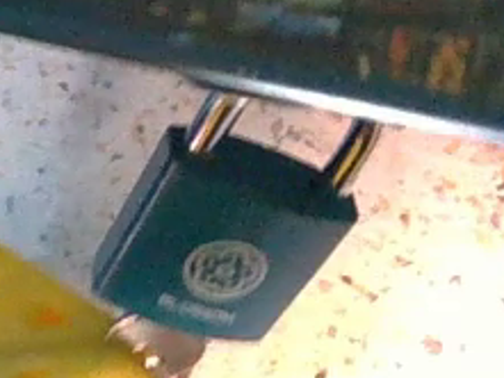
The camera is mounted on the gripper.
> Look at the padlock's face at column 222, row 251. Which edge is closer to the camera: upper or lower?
the upper edge
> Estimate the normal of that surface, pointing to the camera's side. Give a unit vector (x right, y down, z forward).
[0.02, 0.54, -0.84]
